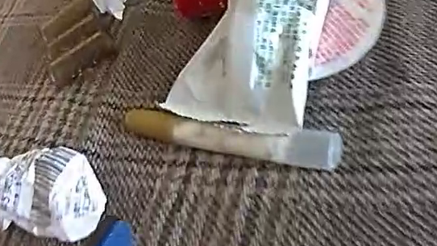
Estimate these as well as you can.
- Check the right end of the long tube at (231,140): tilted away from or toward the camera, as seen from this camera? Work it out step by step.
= Ends: right (340,160); left (123,119)
Axis, left to right (right, down, forward): [0.86, 0.15, -0.48]
Result: Toward.
